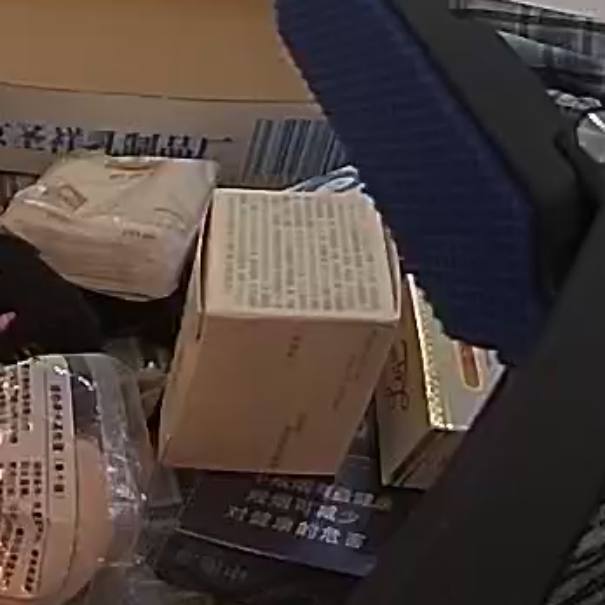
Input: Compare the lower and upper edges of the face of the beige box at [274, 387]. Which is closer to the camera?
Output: The upper edge.
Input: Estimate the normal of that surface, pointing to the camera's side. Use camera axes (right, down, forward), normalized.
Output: (0.04, 0.62, -0.78)
